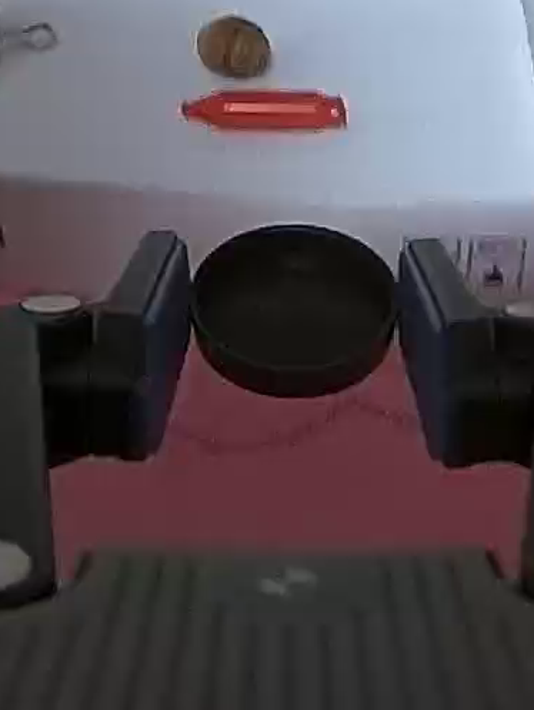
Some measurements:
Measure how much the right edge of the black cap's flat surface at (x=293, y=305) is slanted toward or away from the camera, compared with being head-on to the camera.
1° toward
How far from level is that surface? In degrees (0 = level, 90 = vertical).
13°
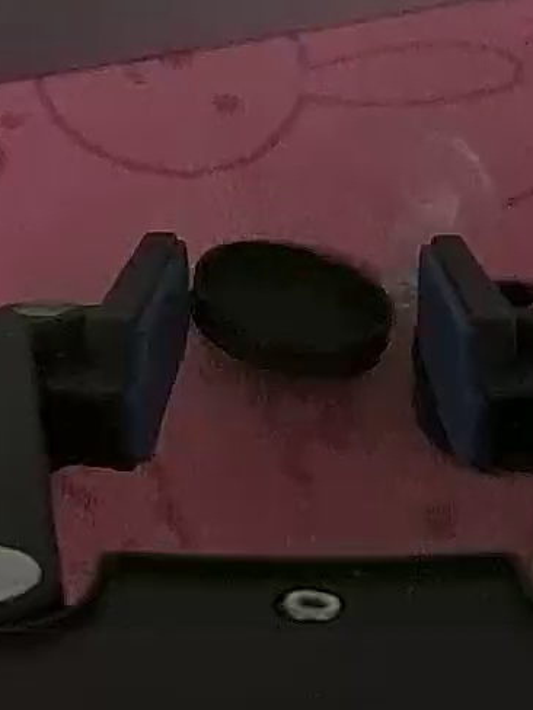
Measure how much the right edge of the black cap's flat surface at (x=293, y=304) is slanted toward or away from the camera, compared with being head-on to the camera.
3° away
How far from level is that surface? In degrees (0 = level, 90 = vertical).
12°
